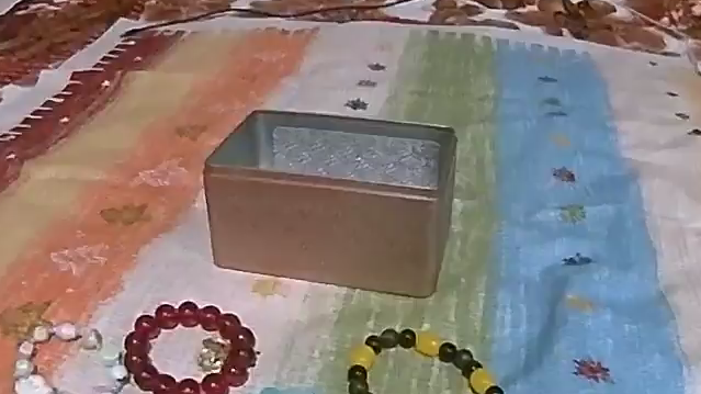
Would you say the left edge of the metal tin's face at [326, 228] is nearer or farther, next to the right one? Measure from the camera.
Farther.

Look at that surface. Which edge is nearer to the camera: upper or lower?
Upper.

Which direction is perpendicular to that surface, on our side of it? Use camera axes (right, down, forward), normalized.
(-0.24, 0.45, -0.86)

